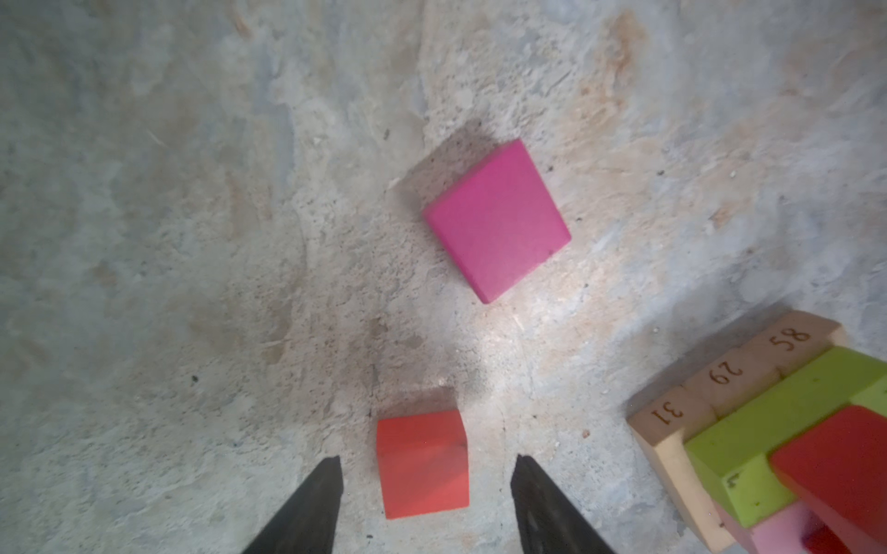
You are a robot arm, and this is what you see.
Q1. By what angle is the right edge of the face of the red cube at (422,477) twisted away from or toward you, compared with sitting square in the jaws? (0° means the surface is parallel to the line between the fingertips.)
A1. 5 deg away.

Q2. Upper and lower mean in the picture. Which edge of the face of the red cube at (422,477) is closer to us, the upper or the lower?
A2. Upper.

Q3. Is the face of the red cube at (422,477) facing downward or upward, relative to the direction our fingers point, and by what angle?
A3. 8 deg up.

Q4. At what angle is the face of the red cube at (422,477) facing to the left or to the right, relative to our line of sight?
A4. 7 deg right.

